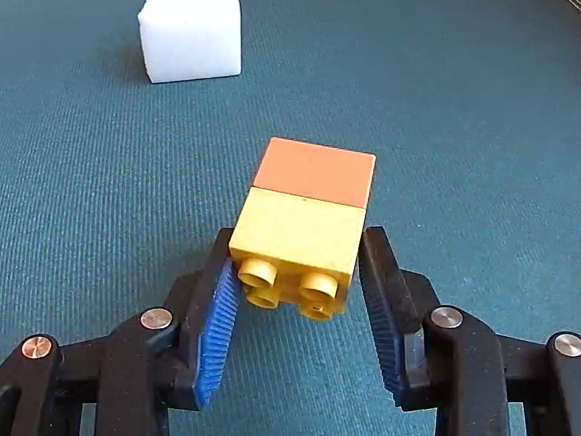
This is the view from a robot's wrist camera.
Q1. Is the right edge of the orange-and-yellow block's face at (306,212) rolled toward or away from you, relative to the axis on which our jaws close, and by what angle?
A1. 0°.

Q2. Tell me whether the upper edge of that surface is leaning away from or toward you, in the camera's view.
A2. Away.

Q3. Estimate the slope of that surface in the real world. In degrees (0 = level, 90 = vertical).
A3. 3°.

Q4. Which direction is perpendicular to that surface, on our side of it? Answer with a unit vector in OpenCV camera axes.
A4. x=-0.01, y=-0.50, z=-0.87

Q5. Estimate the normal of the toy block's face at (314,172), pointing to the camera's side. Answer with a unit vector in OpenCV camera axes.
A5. x=-0.02, y=-0.48, z=-0.88

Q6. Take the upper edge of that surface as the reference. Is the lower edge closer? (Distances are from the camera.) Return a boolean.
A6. True

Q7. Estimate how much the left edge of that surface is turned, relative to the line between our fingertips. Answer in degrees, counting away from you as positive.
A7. 0

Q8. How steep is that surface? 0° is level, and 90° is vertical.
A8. 4°.

